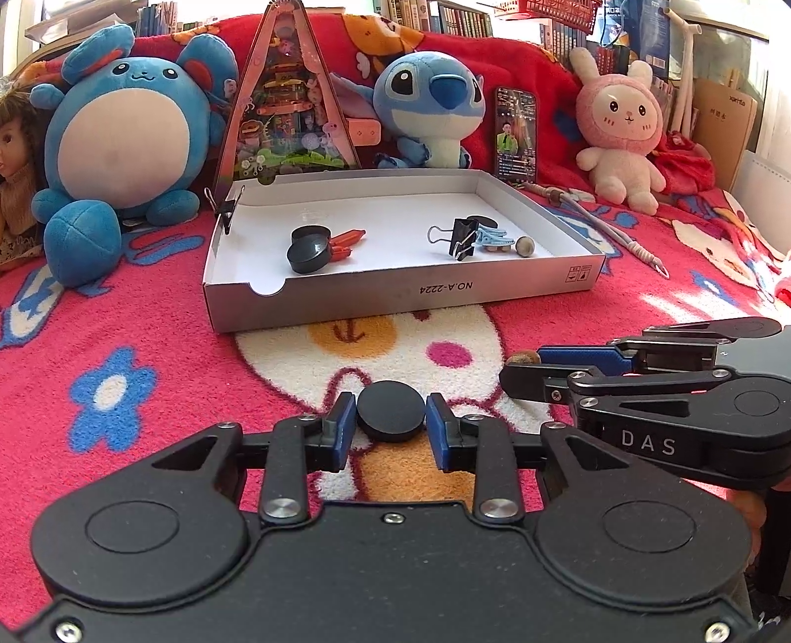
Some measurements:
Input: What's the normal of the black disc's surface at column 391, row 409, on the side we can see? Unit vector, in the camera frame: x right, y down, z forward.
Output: [0.11, -0.64, -0.76]
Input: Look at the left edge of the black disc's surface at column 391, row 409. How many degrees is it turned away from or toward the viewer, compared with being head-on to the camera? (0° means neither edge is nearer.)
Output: 7 degrees toward.
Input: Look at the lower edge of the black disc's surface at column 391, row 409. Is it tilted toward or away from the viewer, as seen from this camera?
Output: Toward.
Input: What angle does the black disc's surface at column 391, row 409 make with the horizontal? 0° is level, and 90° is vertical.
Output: 11 degrees.
